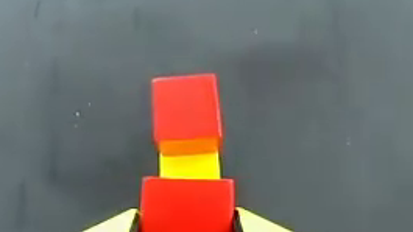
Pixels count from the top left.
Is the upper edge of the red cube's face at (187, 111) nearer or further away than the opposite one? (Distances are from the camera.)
further away
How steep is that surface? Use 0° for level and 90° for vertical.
3 deg
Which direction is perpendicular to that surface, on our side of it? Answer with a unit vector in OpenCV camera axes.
[0.02, -0.32, -0.95]
